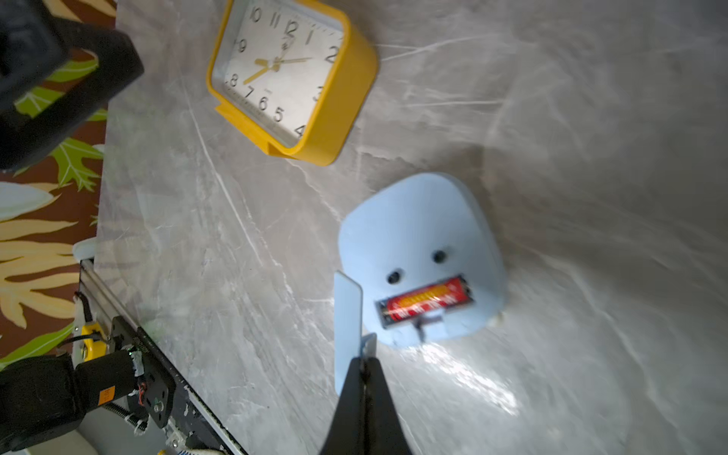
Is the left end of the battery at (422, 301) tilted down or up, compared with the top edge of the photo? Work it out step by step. Ends: left (379, 316); right (467, 286)
Result: down
